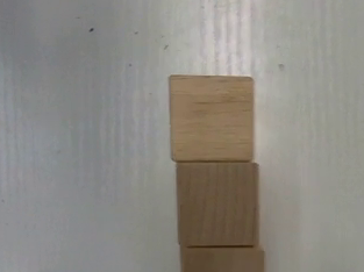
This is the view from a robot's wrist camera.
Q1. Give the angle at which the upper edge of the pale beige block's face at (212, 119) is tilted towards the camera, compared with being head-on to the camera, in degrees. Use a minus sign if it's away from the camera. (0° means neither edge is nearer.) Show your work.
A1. Normal (right, down, forward): (-0.07, -0.10, -0.99)
Result: -8

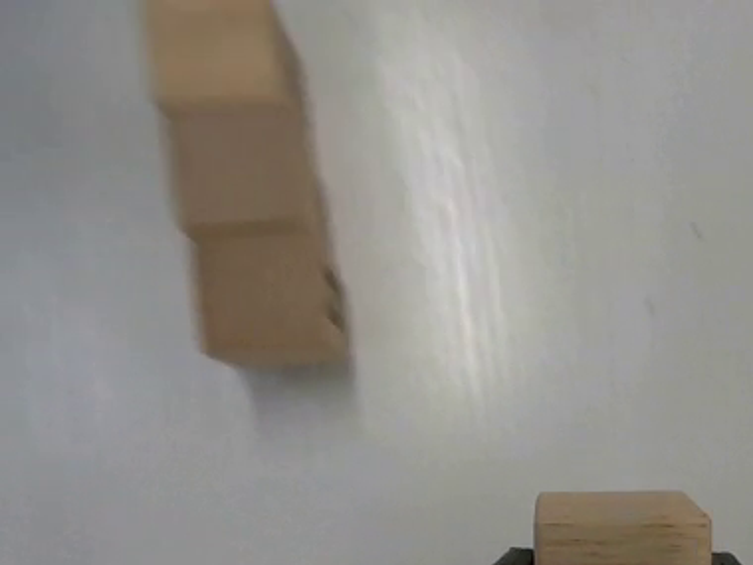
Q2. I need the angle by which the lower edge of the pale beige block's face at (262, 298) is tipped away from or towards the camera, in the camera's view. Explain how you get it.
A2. Normal (right, down, forward): (-0.11, -0.20, -0.97)
Result: Towards by 10 degrees

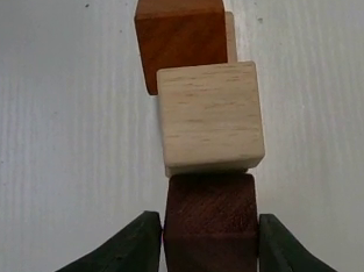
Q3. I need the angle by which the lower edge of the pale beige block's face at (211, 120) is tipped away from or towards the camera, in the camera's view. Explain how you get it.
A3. Normal (right, down, forward): (-0.09, -0.18, -0.98)
Result: Towards by 12 degrees

